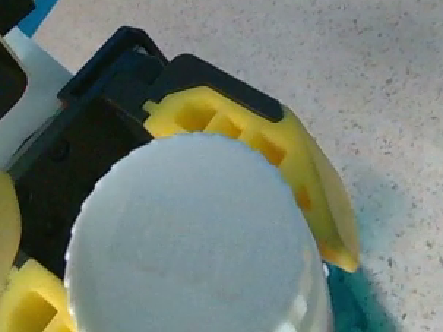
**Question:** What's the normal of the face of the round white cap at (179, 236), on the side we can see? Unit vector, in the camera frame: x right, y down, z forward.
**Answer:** (-0.16, -0.34, -0.93)

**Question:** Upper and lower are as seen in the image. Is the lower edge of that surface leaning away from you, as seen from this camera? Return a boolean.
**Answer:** False

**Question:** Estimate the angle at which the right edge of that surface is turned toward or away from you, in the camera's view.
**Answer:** Toward me by 13°

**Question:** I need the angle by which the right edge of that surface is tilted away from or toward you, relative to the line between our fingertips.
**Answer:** Toward me by 6°

